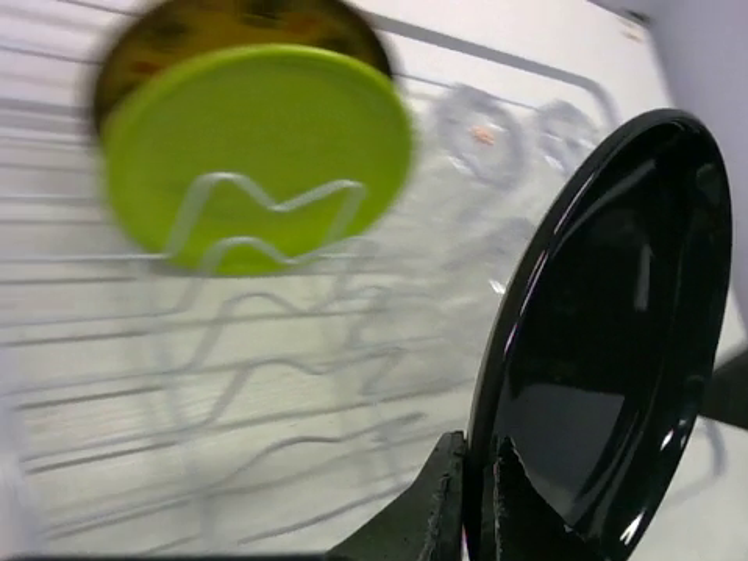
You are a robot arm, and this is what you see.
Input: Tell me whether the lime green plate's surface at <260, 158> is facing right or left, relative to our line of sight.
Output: Right
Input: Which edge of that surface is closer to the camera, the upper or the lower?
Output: Upper
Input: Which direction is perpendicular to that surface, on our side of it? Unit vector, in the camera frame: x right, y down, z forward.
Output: x=0.33, y=0.78, z=-0.53
